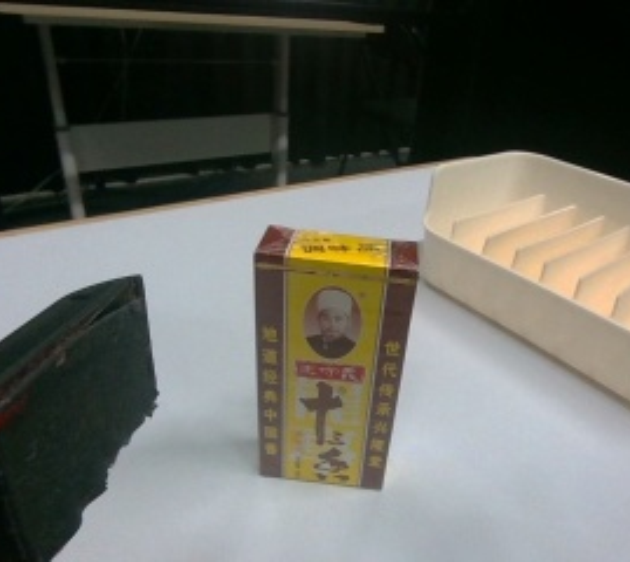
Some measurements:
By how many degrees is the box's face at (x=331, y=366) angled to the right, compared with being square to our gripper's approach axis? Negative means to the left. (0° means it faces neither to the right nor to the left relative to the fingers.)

-6

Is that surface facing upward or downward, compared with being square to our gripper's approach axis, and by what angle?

13° downward.

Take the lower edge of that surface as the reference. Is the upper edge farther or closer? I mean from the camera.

Closer.

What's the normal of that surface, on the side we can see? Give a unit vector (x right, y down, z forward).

[-0.15, 0.51, -0.85]

